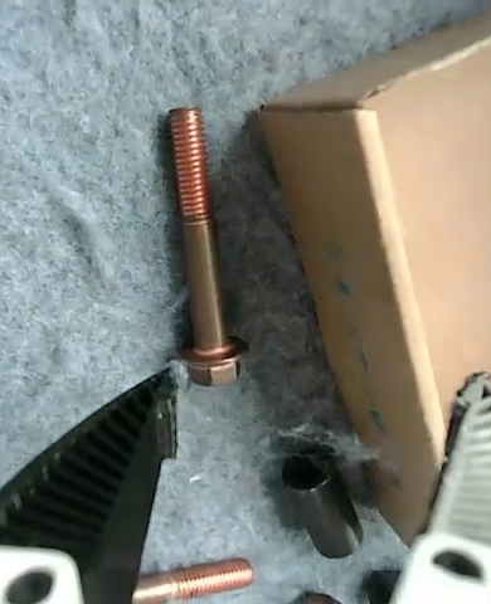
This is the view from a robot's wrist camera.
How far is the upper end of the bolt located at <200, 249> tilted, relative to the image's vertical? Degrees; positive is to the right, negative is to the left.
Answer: -6
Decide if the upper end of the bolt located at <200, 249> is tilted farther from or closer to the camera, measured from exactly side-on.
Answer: Closer to the camera.
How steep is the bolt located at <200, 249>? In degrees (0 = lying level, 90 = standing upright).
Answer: 3 degrees.
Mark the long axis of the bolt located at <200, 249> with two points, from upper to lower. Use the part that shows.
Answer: <184, 107> and <215, 385>
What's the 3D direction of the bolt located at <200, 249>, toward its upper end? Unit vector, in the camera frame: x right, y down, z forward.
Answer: [-0.09, -0.95, -0.29]
